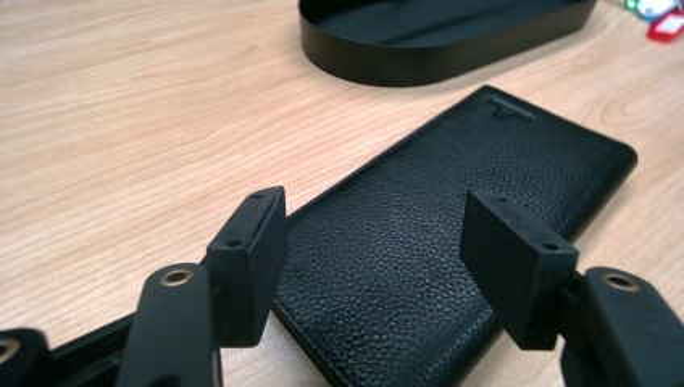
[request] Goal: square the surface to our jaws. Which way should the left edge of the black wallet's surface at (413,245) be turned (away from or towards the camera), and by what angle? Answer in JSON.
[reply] {"turn": "towards", "degrees": 2}
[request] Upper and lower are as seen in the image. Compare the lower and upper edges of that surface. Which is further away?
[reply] the upper edge
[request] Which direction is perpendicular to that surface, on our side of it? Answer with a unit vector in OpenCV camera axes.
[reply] x=-0.03, y=-0.67, z=-0.74
